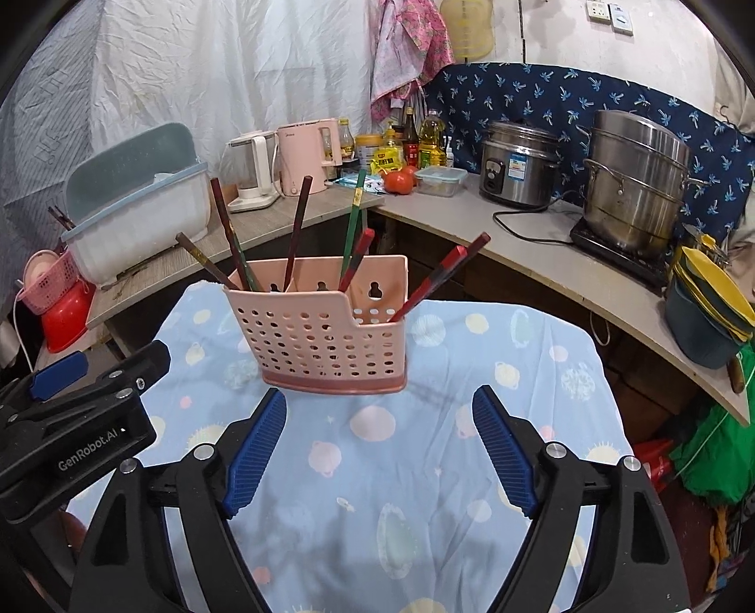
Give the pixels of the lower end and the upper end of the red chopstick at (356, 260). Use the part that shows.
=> (340, 291) and (371, 229)
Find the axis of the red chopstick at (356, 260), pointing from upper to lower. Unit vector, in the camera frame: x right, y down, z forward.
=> x=-0.37, y=0.53, z=0.76
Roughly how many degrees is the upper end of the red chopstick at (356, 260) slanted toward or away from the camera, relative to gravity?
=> toward by 20°
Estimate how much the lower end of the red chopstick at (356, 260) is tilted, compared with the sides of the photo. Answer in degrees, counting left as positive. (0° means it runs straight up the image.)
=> 26
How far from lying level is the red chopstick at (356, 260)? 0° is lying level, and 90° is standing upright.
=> 60°
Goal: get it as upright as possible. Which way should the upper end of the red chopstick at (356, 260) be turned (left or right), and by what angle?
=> turn it left by 24°
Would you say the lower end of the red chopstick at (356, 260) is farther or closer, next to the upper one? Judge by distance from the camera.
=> farther
